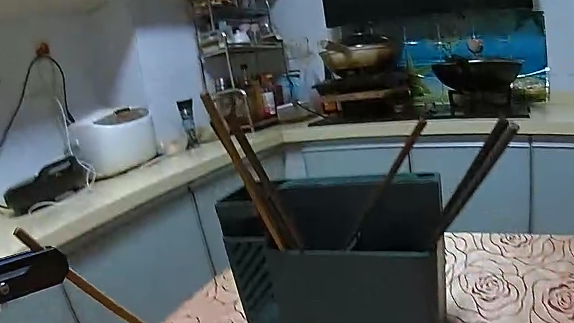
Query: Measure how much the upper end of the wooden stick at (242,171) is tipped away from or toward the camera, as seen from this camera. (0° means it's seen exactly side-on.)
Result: Toward by 26 degrees.
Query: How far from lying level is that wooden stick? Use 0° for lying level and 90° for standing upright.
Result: 69 degrees.
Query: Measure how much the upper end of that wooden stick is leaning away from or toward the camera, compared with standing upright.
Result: Toward by 15 degrees.
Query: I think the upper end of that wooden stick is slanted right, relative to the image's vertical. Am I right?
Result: No.
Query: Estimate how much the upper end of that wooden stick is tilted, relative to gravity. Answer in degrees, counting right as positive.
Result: -15
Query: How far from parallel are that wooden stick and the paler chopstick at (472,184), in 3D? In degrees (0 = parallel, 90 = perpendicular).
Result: 38 degrees.
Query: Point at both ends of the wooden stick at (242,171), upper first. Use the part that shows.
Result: (202,93) and (284,249)
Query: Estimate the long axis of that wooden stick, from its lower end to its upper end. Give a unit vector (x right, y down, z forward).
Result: [-0.37, -0.82, -0.44]
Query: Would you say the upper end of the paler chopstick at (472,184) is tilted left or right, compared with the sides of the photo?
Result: Right.
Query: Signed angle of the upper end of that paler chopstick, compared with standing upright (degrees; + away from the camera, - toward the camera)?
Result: -17
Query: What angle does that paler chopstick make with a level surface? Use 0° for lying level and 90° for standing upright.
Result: 52 degrees.
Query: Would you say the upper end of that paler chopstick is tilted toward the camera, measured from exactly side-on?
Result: Yes.
